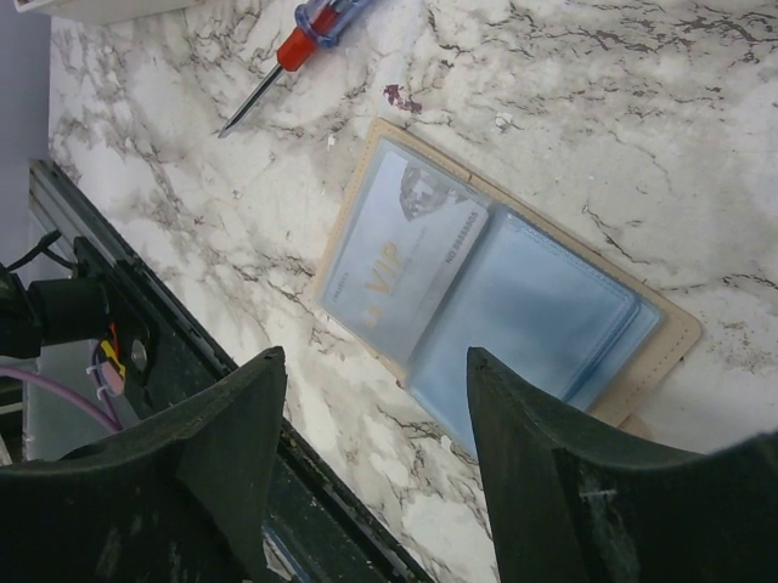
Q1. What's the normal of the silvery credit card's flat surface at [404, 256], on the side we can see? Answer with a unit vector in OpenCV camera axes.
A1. [-0.55, 0.20, -0.81]

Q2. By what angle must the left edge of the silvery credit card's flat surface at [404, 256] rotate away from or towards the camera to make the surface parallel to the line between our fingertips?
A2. Turn it 33 deg towards the camera.

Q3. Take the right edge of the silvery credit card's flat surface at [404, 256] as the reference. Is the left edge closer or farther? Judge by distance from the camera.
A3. Farther.

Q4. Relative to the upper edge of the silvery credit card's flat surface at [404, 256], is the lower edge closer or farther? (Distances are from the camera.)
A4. Farther.

